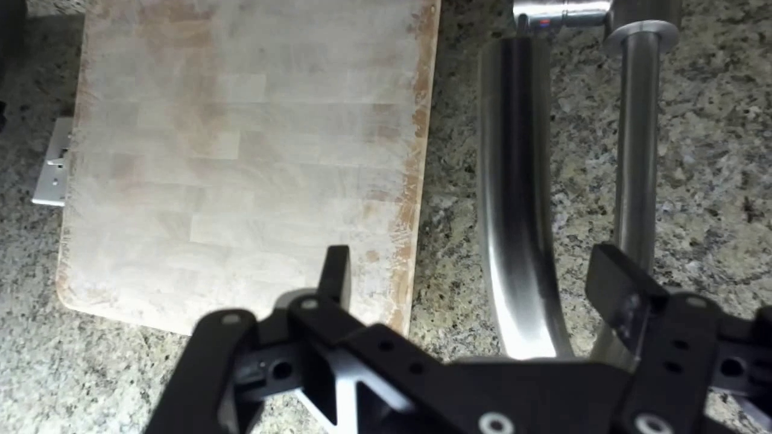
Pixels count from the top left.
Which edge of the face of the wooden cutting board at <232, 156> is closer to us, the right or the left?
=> right
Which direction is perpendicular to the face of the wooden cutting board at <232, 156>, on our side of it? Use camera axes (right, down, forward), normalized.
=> [-0.33, -0.05, -0.94]
